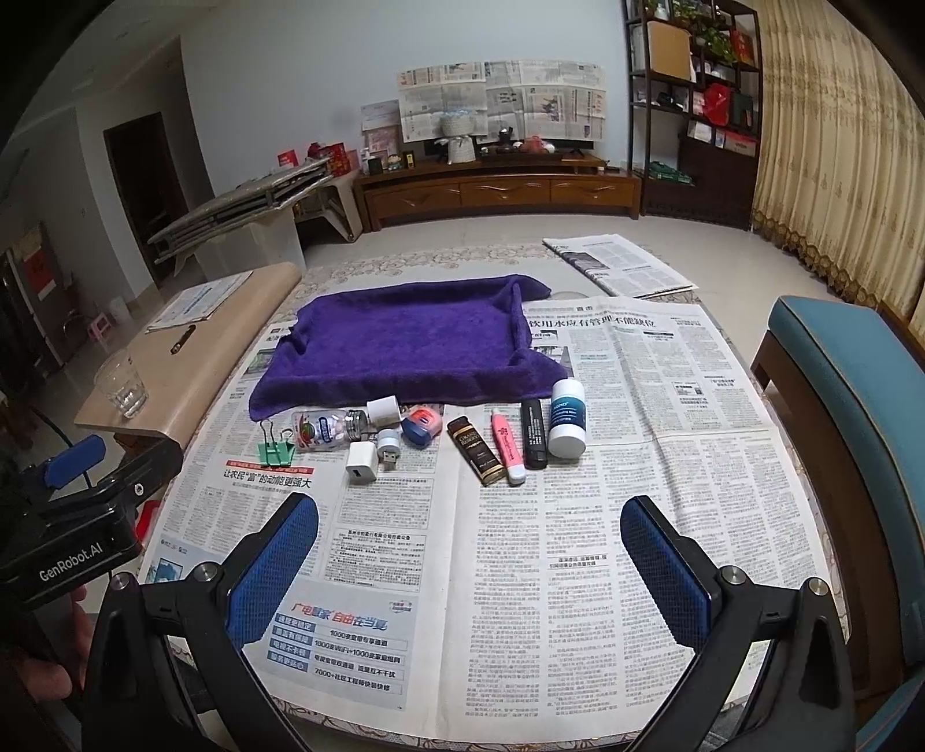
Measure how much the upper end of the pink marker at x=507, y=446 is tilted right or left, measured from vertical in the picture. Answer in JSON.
{"direction": "left", "degrees": 19}
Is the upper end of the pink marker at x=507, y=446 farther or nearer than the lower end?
farther
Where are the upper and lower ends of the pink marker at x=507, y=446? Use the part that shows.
x=493, y=408 and x=520, y=484
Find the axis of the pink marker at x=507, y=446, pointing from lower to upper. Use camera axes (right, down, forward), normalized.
(-0.20, -0.65, 0.73)
